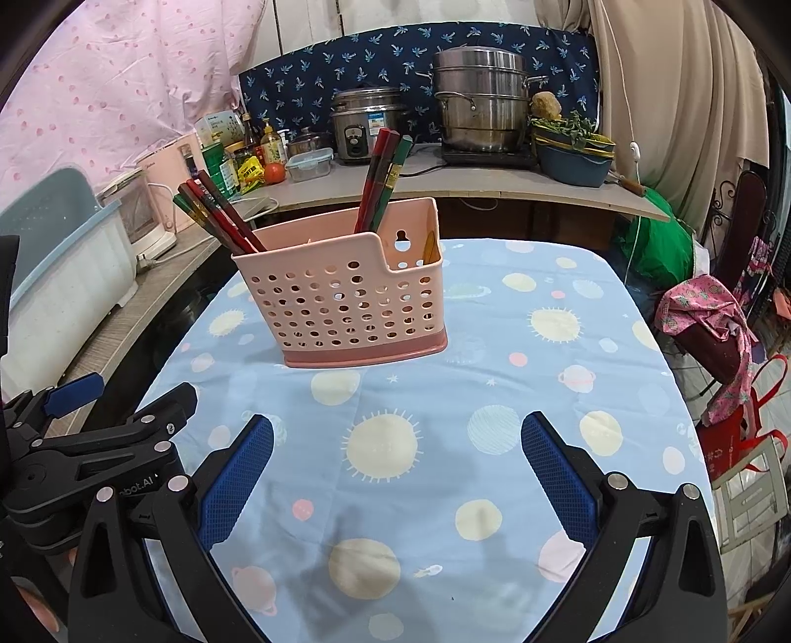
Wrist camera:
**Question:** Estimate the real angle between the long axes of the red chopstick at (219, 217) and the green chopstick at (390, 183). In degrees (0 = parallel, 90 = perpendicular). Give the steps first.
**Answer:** Ends: lower (253, 255); upper (188, 179)
Axis, upper to lower (right, down, forward): [0.43, 0.60, 0.67]
Other ends: upper (408, 135); lower (373, 231)
Other axis, lower to upper: [0.32, -0.65, -0.69]
Result: 44 degrees

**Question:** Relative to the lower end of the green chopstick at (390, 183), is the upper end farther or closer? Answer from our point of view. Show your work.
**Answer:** Ends: upper (408, 135); lower (373, 231)
Axis, lower to upper (right, down, forward): [0.32, -0.65, -0.69]
Result: closer

